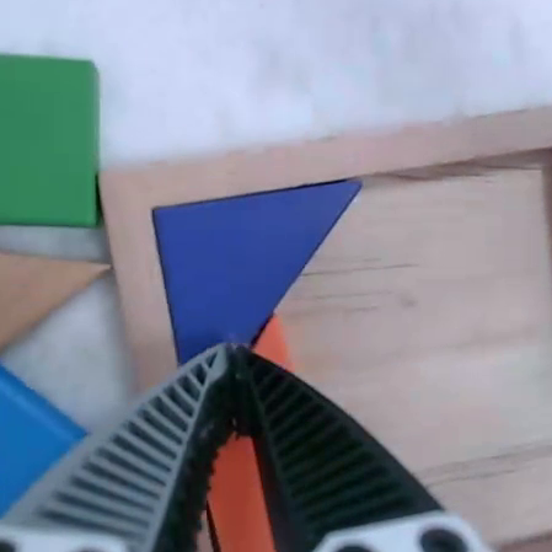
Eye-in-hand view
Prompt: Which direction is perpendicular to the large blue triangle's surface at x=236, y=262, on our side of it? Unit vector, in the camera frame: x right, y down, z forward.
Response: (0.14, 0.10, -0.98)

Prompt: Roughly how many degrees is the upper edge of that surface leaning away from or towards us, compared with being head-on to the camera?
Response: Towards by 4 degrees

